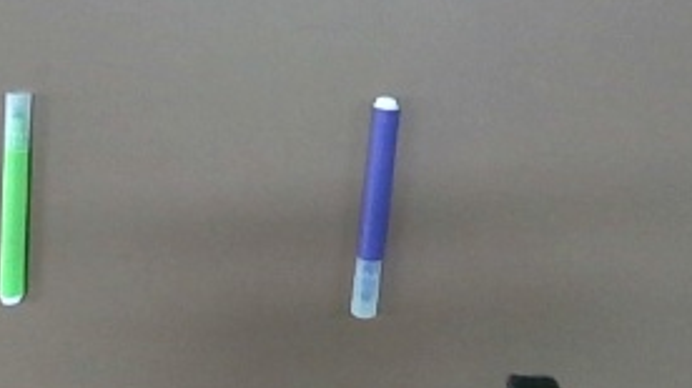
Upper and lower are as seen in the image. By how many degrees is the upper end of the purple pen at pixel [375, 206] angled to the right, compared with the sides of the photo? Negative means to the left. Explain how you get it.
Ends: upper [387, 98]; lower [362, 317]
Result: 7
